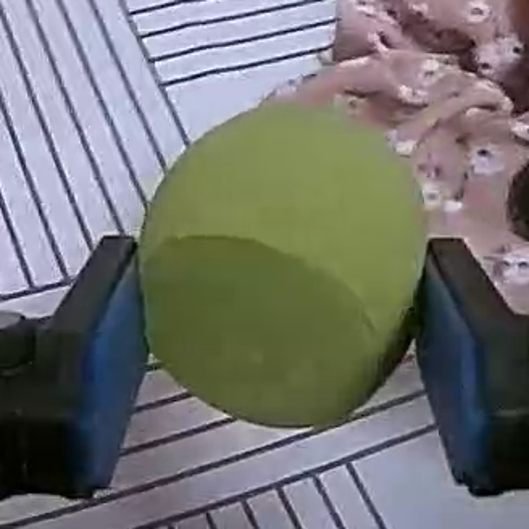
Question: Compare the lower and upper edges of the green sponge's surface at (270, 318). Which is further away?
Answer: lower

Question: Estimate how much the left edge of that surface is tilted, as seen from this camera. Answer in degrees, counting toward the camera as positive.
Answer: -16

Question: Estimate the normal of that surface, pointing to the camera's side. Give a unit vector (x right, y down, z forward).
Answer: (-0.23, 0.48, -0.85)

